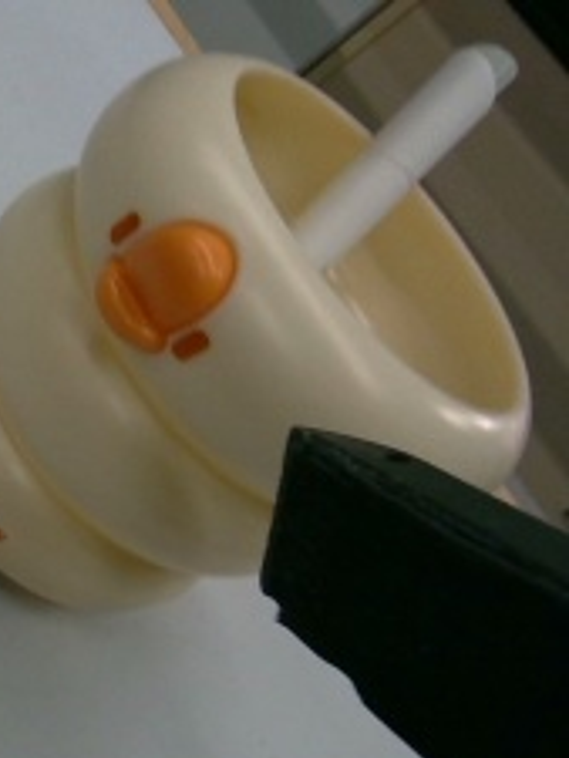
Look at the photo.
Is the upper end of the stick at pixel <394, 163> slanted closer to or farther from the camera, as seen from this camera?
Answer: farther from the camera
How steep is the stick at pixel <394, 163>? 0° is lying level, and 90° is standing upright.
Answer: 37°
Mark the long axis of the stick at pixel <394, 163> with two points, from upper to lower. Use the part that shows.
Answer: <503, 47> and <306, 259>
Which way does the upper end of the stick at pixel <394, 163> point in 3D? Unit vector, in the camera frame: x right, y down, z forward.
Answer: [0.56, -0.71, 0.42]
